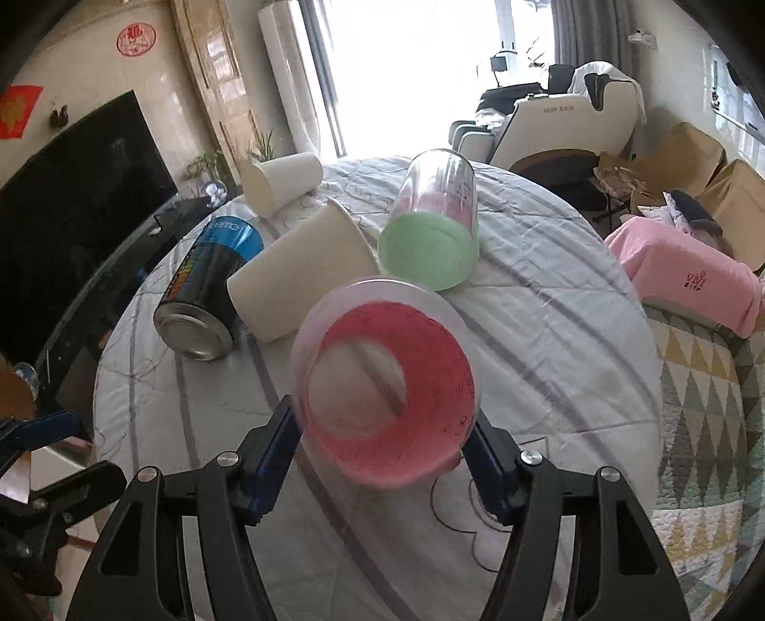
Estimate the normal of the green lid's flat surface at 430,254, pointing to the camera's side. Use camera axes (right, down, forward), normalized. [-0.20, 0.70, -0.68]
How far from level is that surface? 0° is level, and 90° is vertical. 87 degrees.
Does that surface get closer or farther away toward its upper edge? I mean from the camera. Closer.
